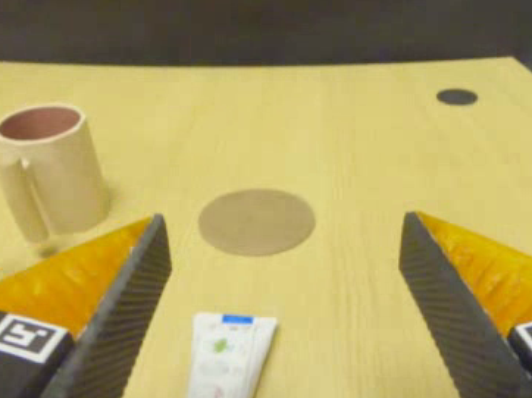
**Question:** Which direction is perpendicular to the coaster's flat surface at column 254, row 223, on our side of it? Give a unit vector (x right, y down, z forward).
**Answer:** (-0.07, -0.76, -0.64)

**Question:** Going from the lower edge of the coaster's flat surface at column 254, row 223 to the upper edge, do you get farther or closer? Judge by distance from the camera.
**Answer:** Farther

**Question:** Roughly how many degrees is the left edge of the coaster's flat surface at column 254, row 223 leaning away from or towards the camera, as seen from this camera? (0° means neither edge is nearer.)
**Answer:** Away by 7 degrees

